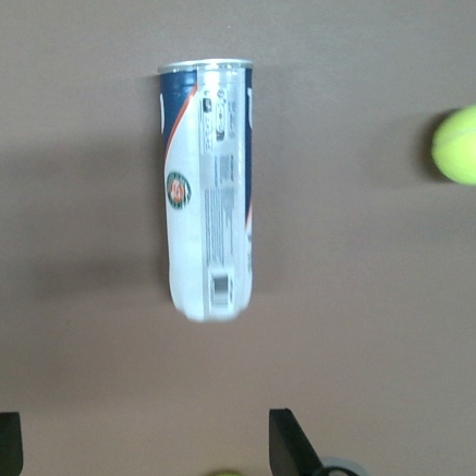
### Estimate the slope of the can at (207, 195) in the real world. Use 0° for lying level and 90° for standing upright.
0°

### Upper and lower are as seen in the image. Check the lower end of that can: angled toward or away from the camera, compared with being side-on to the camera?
away from the camera

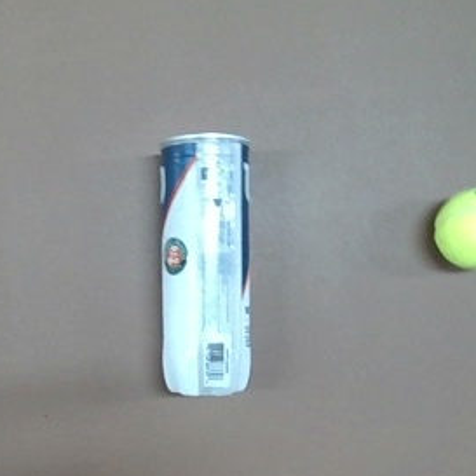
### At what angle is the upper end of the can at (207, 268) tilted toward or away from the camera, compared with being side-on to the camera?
2° away from the camera

